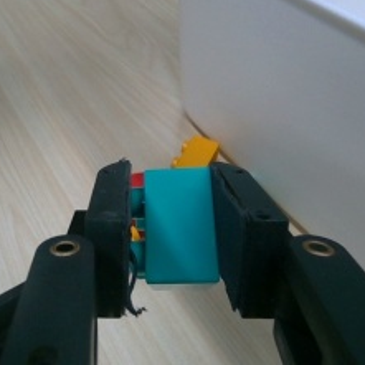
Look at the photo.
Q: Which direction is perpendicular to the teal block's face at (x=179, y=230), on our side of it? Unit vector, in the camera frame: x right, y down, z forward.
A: [0.08, -0.33, -0.94]
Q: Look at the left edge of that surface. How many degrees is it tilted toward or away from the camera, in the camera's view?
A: 4 deg toward
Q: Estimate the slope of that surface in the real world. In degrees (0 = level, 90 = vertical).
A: 14 deg
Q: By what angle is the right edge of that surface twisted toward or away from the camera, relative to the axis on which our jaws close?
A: 2 deg toward
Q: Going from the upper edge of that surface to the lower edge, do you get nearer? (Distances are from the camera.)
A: yes
